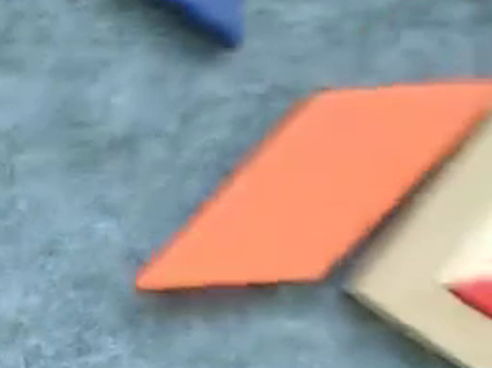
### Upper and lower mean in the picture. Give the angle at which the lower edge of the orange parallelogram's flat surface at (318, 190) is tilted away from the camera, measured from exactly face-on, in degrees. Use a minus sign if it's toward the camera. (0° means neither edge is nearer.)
-1

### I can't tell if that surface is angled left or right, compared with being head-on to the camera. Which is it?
Right

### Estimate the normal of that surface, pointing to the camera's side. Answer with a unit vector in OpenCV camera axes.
[0.27, -0.03, -0.96]

